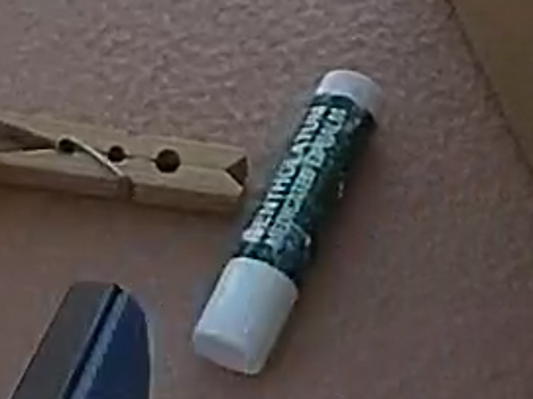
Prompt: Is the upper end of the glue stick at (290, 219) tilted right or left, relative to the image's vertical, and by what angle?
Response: Right by 25 deg.

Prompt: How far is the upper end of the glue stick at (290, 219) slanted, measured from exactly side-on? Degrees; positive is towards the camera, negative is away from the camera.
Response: -27

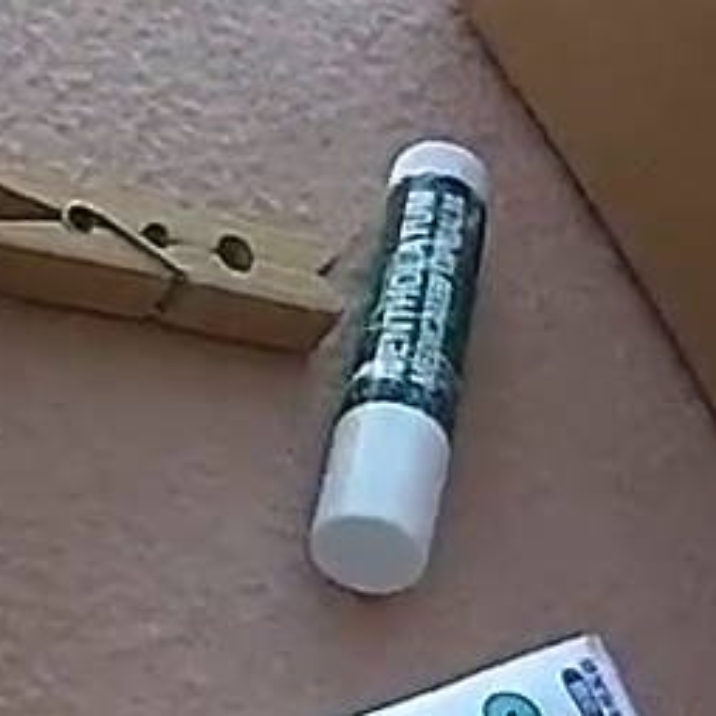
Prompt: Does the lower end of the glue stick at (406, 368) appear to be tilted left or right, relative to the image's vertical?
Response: Left.

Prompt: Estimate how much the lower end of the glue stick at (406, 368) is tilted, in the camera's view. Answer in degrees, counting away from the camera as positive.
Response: -43

